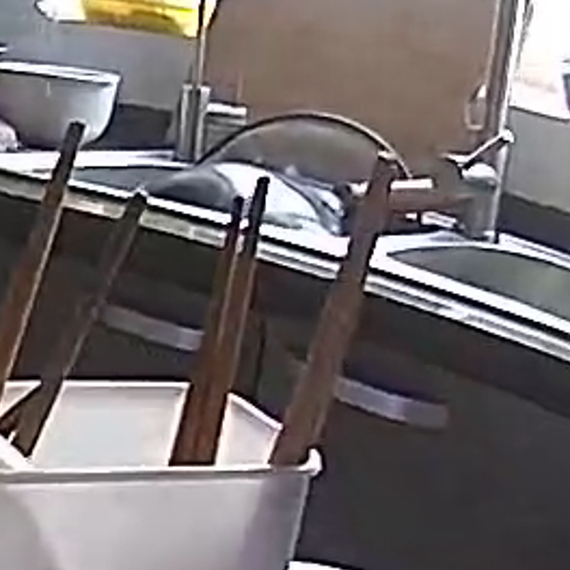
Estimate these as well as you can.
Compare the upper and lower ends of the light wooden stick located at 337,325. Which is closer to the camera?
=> upper
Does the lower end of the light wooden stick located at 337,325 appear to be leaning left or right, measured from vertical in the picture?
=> left
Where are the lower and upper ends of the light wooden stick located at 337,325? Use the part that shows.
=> 287,472 and 382,178
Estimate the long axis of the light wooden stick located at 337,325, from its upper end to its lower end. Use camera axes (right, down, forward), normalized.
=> (-0.29, 0.90, 0.31)
